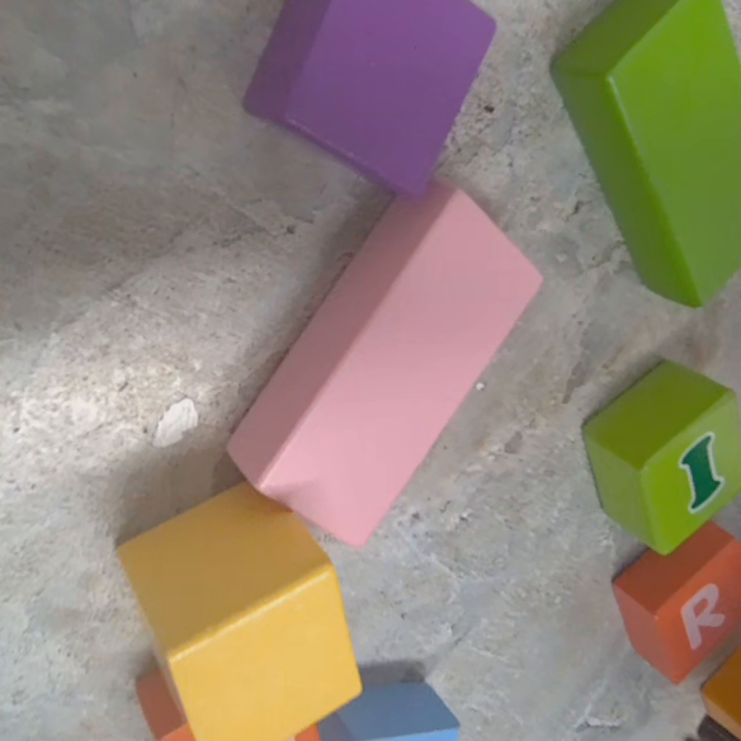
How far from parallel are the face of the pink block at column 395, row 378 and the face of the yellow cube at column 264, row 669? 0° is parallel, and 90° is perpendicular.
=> 2°.
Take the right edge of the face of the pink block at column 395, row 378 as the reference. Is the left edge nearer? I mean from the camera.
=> Yes.
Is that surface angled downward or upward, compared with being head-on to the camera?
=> Downward.
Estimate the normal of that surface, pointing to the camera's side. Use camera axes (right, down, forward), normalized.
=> x=0.50, y=0.38, z=-0.78
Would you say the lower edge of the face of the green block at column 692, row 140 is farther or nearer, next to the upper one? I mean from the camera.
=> Farther.
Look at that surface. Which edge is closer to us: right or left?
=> The left edge.
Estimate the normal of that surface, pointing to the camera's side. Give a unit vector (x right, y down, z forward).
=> x=0.49, y=0.39, z=-0.78
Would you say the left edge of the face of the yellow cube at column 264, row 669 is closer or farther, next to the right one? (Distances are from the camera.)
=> Closer.
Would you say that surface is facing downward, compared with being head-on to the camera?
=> Yes.
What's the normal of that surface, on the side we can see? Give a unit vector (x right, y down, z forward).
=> x=0.48, y=0.36, z=-0.80
